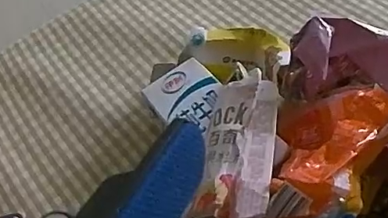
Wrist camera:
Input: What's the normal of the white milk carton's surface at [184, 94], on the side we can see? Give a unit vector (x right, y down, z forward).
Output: (-0.15, -0.55, -0.82)
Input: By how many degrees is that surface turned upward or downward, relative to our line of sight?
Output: 36 degrees up
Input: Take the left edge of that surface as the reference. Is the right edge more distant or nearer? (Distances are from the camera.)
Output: Nearer
